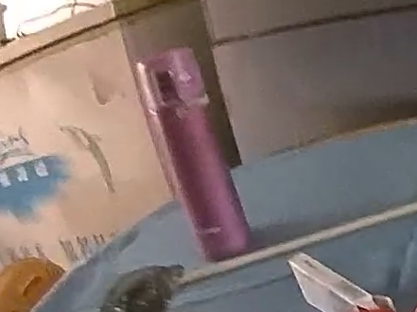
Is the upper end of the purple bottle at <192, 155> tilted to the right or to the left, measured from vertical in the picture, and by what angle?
17 degrees left.
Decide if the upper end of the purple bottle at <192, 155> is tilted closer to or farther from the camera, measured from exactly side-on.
Closer.
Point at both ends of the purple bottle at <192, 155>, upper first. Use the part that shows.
<163, 50> and <227, 258>
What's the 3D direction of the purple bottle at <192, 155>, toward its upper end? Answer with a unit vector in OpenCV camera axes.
(-0.30, -0.90, -0.31)
